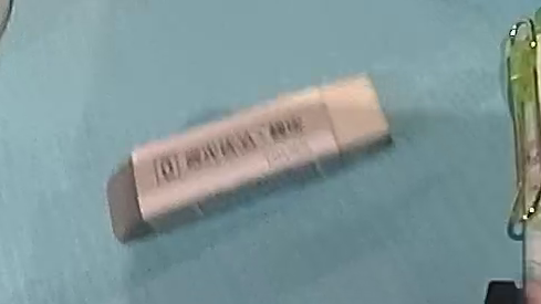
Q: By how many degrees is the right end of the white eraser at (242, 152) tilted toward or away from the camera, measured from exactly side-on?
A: Toward by 7 degrees
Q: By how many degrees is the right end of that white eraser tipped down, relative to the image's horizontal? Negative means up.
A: -20
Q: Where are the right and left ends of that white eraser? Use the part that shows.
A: (382, 101) and (105, 204)
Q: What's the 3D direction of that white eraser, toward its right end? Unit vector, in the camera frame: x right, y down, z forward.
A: x=0.94, y=-0.34, z=-0.08
